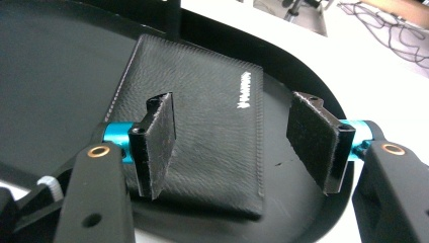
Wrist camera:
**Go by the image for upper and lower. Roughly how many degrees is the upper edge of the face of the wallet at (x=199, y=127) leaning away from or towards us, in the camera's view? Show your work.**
Normal (right, down, forward): x=0.23, y=-0.52, z=-0.83
Result: Away by 30°

